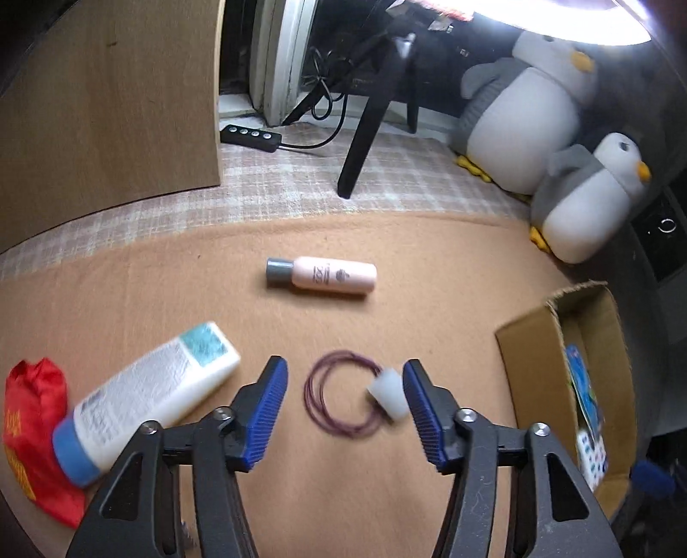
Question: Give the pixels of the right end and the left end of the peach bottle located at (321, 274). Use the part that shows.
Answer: (376, 280) and (266, 269)

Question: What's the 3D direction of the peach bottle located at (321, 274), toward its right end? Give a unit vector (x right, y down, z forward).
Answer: x=0.99, y=0.10, z=0.14

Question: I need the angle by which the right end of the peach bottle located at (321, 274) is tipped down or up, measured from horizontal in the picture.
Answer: Down by 6°

